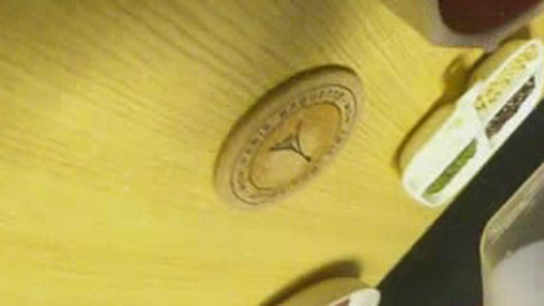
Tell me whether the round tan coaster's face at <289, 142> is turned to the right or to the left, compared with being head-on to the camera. to the right
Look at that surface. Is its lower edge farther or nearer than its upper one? farther
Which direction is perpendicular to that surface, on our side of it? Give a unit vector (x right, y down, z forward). (0.68, 0.51, -0.53)
